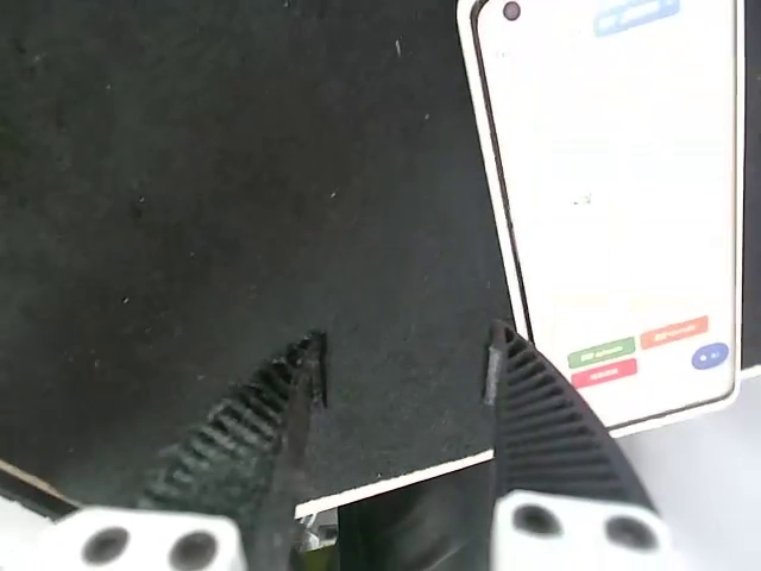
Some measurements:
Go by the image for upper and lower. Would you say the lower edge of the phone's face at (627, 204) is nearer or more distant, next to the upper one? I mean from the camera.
more distant
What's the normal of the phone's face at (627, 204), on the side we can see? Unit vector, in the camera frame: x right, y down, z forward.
[0.06, 0.43, -0.90]
